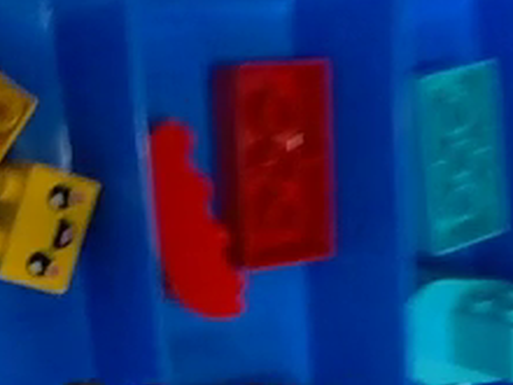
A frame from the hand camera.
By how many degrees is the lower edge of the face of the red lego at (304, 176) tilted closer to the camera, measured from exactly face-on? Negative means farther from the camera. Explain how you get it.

Normal (right, down, forward): [0.37, 0.10, -0.92]
Result: -6

